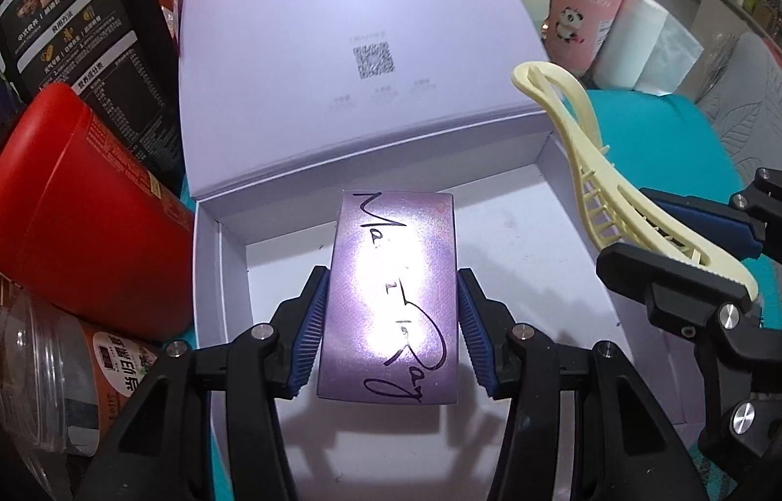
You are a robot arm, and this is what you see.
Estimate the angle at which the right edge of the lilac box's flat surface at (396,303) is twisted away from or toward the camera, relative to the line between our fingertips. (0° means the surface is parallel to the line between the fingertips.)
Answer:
0 deg
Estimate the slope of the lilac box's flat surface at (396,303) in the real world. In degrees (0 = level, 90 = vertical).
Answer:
3 deg
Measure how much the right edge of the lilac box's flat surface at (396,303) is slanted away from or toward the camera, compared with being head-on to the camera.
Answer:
2 deg away
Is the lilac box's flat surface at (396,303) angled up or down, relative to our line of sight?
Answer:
Up
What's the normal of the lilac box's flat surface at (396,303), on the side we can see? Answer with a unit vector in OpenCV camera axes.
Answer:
(0.01, -0.38, -0.93)
